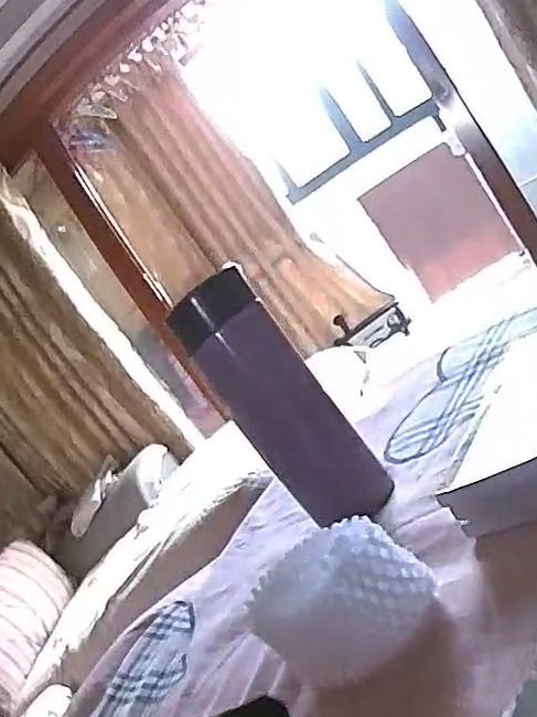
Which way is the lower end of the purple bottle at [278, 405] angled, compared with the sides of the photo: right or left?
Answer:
right
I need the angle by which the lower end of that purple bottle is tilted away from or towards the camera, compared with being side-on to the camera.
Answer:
away by 4 degrees
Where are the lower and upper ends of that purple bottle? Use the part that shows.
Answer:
[364, 522] and [198, 285]
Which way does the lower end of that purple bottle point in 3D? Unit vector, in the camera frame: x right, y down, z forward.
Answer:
[0.59, 0.81, 0.01]
